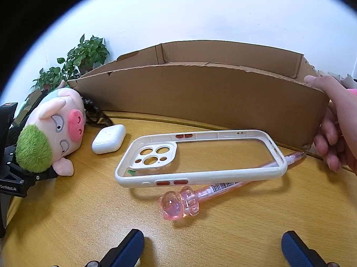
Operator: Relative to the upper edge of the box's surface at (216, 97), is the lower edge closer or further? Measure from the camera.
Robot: further
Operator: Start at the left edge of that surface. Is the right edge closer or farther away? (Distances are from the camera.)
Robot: closer
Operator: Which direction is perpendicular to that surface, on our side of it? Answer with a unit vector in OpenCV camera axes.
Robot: x=-0.47, y=0.67, z=-0.58
